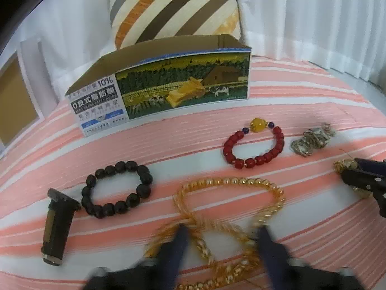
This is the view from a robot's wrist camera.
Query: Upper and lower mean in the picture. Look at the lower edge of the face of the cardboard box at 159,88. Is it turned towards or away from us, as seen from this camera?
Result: away from us
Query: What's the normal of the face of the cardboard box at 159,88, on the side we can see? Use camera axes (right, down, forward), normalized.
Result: (0.17, 0.65, -0.74)
